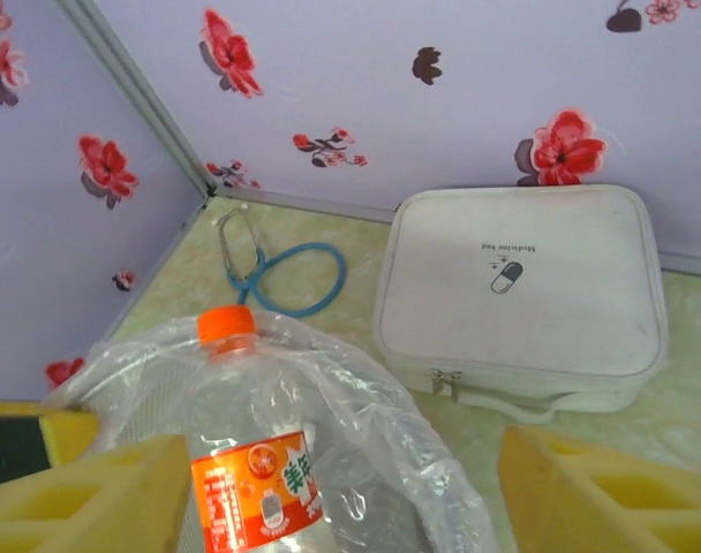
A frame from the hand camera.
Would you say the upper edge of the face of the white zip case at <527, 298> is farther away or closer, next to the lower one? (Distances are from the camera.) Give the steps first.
Normal (right, down, forward): (-0.27, -0.55, -0.79)
Result: Farther away.
